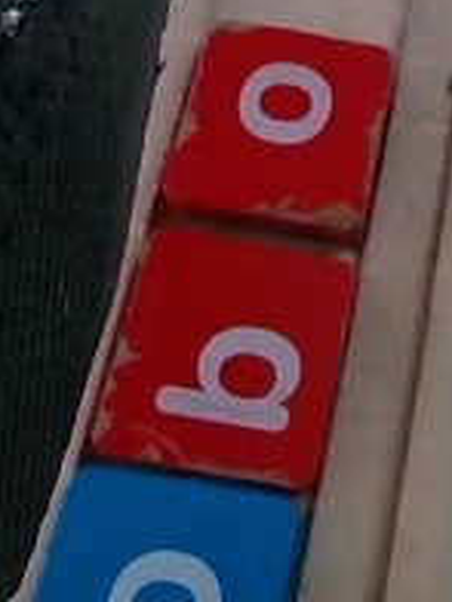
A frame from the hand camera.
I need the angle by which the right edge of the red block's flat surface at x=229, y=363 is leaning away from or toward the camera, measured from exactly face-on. 3 degrees toward the camera
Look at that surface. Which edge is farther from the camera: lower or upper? The upper edge
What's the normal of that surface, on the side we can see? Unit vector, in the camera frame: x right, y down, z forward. [-0.05, -0.28, -0.96]
